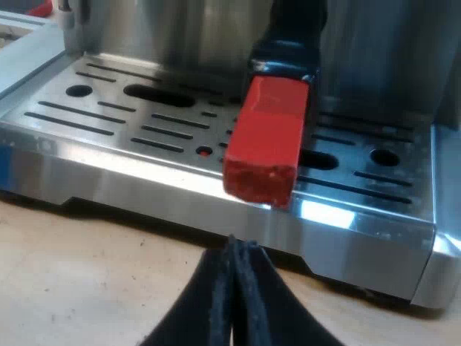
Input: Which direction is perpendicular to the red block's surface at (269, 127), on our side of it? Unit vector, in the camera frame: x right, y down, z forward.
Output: x=-0.11, y=-0.72, z=-0.68
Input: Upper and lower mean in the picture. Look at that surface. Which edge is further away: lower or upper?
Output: upper
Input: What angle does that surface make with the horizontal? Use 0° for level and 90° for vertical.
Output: 9°
